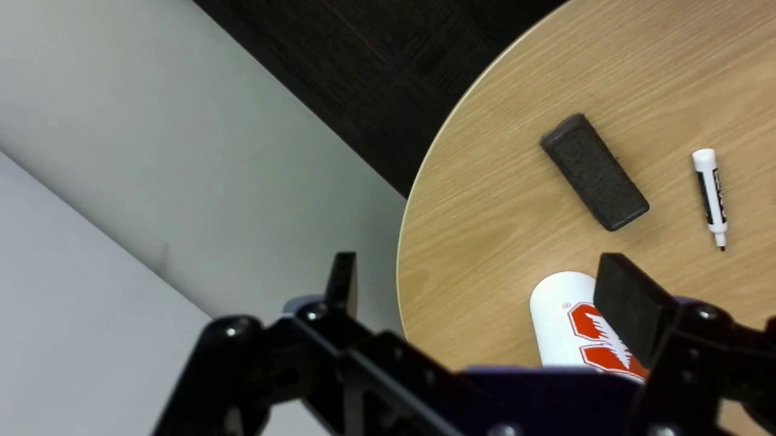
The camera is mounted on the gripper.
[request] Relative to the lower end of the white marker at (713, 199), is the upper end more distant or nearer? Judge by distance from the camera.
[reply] nearer
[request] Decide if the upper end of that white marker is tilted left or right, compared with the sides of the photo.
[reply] left
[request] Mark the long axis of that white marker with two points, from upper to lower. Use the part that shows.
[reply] (702, 148) and (723, 250)
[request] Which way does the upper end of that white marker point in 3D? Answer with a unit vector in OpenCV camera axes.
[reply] (-0.39, -0.88, -0.28)
